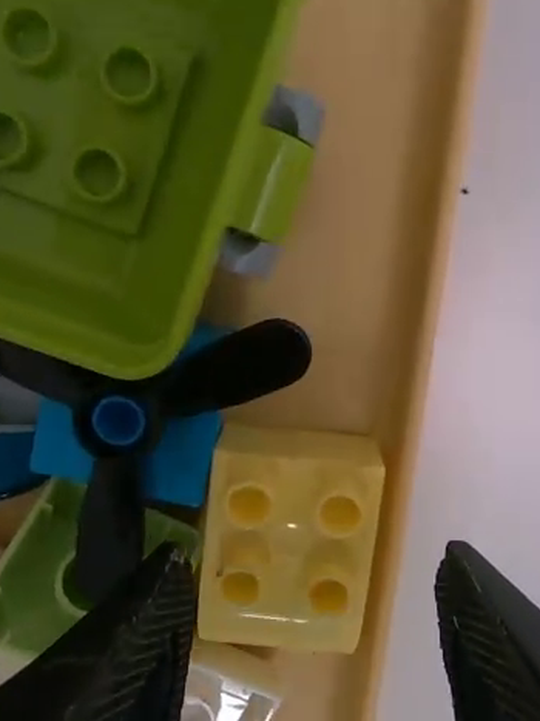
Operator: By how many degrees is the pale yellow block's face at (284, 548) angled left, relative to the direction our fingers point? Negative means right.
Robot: -5
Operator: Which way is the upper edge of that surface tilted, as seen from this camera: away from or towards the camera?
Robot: towards
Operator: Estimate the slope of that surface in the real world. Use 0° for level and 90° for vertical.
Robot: 4 degrees
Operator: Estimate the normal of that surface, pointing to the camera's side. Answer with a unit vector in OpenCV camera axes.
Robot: [0.02, 0.14, -0.99]
